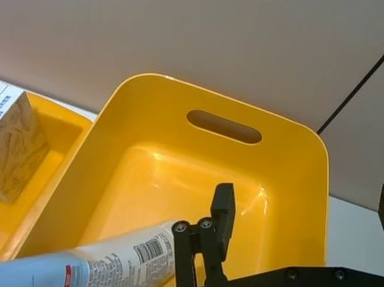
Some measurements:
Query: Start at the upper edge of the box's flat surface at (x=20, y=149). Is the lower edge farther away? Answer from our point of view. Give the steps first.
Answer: Normal (right, down, forward): [0.94, 0.33, -0.07]
Result: Yes
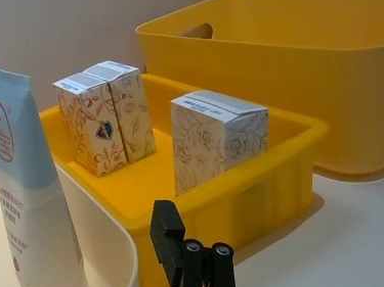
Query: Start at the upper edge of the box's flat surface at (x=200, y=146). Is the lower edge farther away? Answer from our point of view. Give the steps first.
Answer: Normal (right, down, forward): [-0.79, 0.32, -0.53]
Result: Yes
